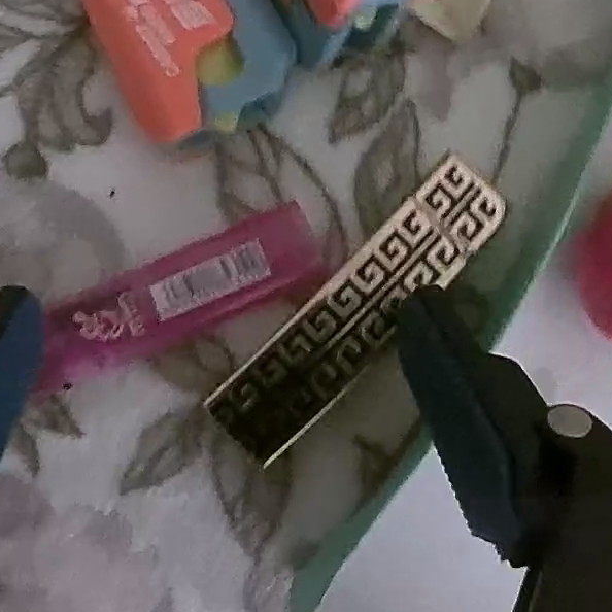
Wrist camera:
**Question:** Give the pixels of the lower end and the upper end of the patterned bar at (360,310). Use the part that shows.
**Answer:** (230,436) and (481,175)

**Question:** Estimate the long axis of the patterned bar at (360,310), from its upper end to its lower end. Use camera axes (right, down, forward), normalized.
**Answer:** (-0.70, 0.71, -0.03)

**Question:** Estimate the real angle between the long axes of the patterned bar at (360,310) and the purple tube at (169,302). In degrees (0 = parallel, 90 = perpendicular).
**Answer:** 19°

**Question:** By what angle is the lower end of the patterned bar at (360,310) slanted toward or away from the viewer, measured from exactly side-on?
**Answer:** 5° toward the viewer

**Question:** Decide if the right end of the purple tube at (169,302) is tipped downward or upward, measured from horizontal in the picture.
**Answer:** Upward

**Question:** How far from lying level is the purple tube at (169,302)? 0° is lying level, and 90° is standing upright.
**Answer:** 1°

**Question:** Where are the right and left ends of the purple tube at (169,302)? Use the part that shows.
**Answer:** (313,234) and (23,364)

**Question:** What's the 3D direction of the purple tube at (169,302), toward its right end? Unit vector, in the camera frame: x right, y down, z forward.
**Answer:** (0.90, -0.44, 0.05)

